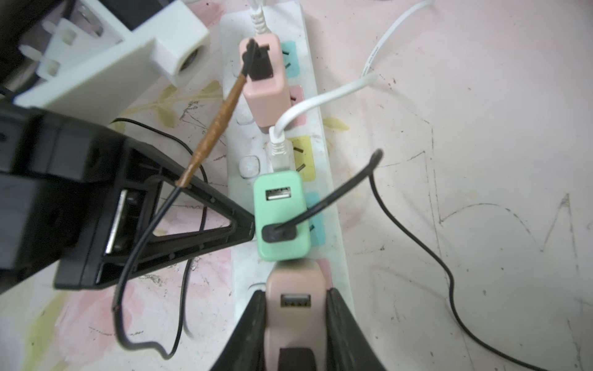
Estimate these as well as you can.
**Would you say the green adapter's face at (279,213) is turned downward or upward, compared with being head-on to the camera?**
upward

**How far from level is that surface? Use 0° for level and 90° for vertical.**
1 degree

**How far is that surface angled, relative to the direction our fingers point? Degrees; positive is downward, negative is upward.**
-42

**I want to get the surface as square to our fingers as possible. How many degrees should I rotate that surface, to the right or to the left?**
turn it 4 degrees to the right

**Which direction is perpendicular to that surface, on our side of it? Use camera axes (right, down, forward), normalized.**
(-0.05, -0.26, -0.96)

